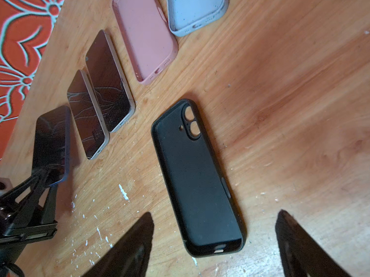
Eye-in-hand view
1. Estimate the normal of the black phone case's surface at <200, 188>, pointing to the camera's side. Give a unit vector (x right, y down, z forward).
[-0.63, 0.05, -0.77]
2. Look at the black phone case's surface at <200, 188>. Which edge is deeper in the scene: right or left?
The left edge
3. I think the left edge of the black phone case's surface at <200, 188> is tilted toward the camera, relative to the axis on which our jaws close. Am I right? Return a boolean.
False
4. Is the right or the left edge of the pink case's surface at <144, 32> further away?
The left edge
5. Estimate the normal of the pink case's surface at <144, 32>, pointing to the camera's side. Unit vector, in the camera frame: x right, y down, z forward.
[-0.65, 0.07, -0.76]
